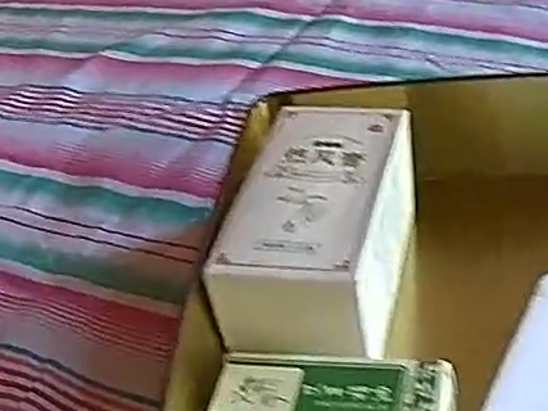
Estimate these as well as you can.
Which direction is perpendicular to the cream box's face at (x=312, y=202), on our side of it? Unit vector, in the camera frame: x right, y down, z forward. (-0.15, -0.77, -0.62)
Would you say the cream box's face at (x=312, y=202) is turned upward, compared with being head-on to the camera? yes
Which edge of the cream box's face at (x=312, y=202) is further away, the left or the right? the left edge
